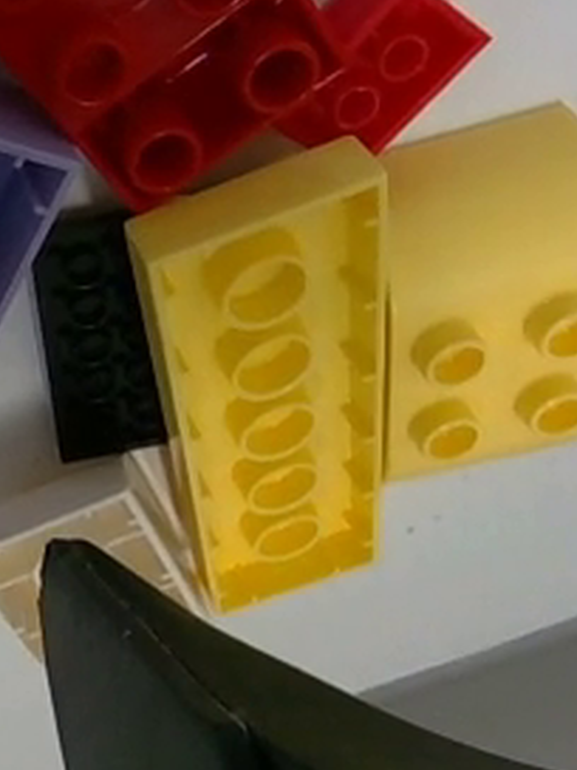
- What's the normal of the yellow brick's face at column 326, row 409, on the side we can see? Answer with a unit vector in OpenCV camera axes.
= [0.37, 0.70, -0.61]
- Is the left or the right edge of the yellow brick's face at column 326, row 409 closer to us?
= Left.
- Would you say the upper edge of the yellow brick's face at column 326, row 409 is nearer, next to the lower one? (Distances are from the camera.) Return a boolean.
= True
